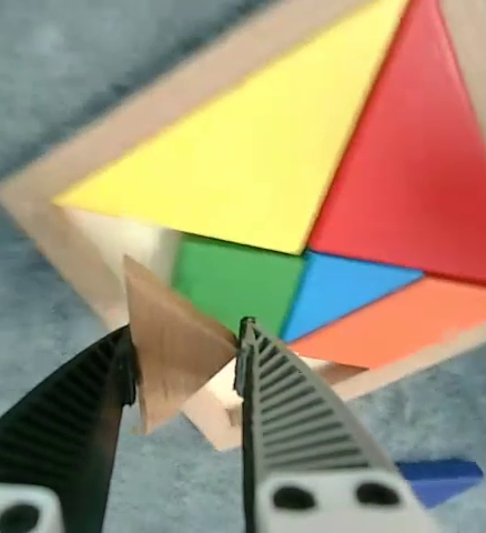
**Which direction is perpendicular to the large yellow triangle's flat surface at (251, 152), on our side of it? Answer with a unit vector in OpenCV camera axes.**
(0.08, 0.47, -0.88)

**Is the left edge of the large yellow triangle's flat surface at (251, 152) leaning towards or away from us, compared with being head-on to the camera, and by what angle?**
6 deg towards

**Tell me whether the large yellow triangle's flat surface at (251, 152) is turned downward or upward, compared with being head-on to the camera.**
Down

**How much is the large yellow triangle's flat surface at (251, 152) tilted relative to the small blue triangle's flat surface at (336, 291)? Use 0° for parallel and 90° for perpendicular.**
3 deg

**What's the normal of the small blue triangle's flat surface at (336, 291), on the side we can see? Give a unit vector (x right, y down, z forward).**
(0.10, 0.51, -0.86)

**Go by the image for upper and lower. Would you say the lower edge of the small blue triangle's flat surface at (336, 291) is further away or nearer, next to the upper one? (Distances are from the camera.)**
Further away

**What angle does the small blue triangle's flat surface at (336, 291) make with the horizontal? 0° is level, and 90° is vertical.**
2 deg

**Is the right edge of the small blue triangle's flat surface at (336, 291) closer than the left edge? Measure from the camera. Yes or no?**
No

